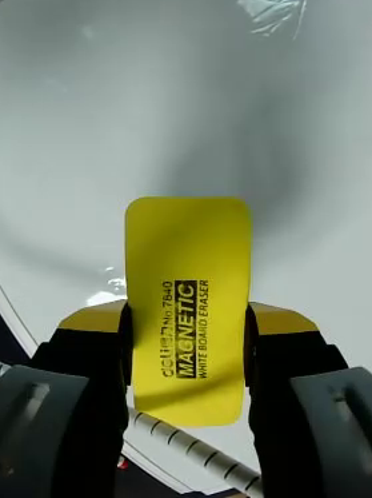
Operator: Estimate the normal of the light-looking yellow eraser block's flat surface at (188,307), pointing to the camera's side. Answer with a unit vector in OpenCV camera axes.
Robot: [-0.01, 0.09, -1.00]
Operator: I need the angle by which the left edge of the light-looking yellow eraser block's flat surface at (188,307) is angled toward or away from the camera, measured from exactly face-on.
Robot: 0 degrees.
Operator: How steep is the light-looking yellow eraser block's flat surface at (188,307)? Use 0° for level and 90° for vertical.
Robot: 6 degrees.
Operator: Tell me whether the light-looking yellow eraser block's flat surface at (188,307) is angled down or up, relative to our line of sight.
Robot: Down.
